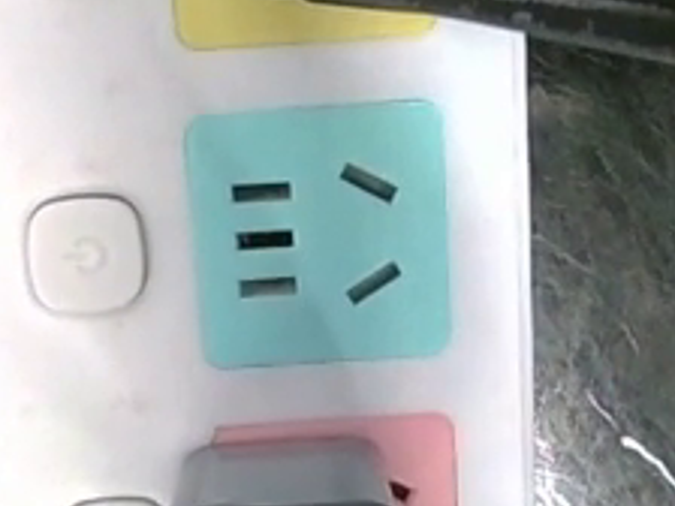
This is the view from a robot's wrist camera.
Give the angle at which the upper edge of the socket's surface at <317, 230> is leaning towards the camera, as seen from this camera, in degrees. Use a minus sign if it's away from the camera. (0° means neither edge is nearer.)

4

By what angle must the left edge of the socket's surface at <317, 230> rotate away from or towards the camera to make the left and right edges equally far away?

turn it 2° away from the camera

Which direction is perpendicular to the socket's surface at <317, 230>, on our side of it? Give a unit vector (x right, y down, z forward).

x=0.06, y=0.09, z=-0.99

